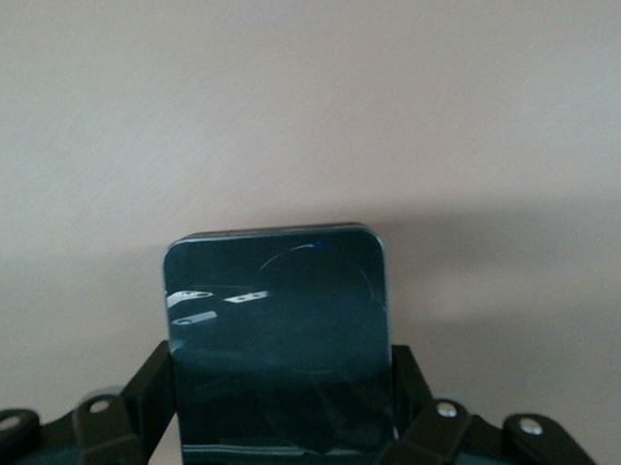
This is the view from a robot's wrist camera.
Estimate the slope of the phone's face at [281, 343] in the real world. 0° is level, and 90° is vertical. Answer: 2°
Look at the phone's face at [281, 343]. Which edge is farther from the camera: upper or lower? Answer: the lower edge
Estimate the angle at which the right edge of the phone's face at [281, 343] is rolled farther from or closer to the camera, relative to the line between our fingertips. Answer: 3° closer to the camera
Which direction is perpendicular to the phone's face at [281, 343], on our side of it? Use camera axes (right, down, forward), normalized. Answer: x=-0.06, y=0.12, z=-0.99
